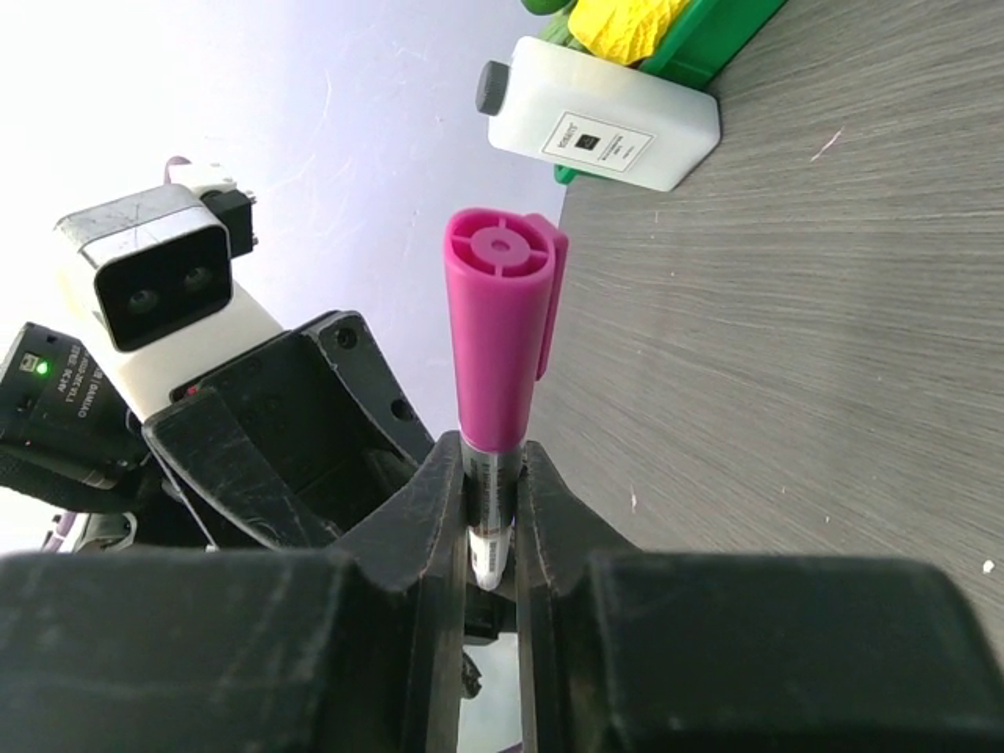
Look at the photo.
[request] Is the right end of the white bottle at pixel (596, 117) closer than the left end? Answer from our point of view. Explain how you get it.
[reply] Ends: right (715, 150); left (479, 85)
Axis, left to right (right, down, forward): (0.95, 0.13, 0.28)
Result: no
